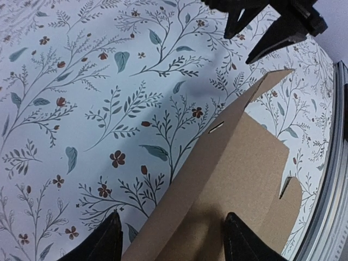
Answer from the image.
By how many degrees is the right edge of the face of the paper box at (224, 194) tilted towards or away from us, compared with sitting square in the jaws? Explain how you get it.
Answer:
Normal (right, down, forward): x=0.24, y=-0.28, z=-0.93
Line between the fingertips: x=1.00, y=0.00, z=0.01
Result: Away by 14°
